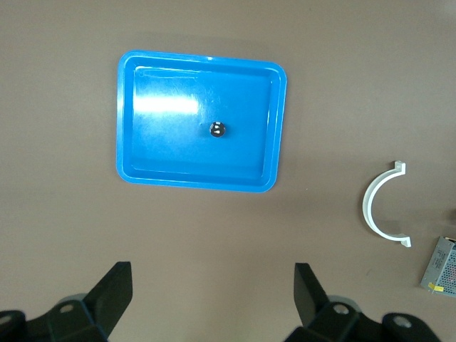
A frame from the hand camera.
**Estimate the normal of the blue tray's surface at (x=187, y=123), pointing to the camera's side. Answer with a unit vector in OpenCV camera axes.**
[0.03, 0.16, -0.99]

